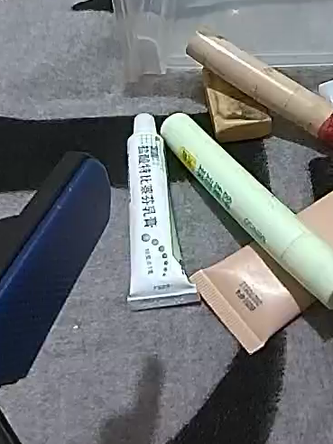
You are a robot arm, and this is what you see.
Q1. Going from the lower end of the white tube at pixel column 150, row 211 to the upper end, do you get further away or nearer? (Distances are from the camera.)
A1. further away

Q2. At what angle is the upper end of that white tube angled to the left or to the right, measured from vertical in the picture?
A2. 6° left

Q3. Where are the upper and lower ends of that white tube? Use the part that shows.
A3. column 143, row 113 and column 162, row 308

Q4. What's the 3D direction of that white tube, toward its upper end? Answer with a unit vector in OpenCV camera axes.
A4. [-0.08, -0.86, 0.50]

